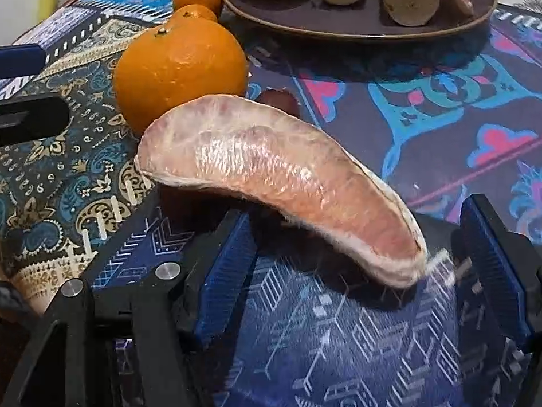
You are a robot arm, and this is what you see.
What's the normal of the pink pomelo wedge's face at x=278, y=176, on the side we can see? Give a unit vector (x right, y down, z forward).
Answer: (-0.06, -0.34, -0.94)
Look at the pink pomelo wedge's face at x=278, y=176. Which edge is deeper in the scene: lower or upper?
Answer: Upper.
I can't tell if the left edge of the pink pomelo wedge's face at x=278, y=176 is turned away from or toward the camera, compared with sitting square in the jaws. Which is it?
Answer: Toward.
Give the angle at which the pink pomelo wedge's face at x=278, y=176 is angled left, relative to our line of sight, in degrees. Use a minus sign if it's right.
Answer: 2
